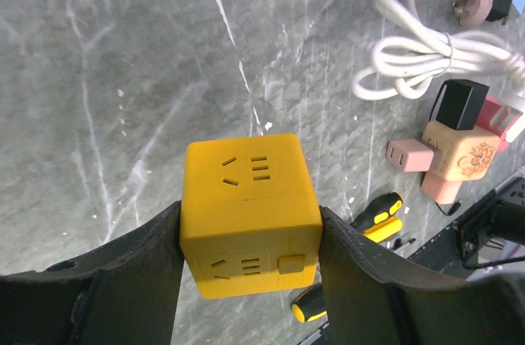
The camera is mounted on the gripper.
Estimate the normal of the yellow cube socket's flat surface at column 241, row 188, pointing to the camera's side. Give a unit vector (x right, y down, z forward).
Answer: x=-0.03, y=-0.65, z=-0.76
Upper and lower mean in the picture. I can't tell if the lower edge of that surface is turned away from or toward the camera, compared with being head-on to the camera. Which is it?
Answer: Toward
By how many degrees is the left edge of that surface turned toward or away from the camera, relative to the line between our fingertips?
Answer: 1° away
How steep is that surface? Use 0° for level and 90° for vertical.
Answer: 58°
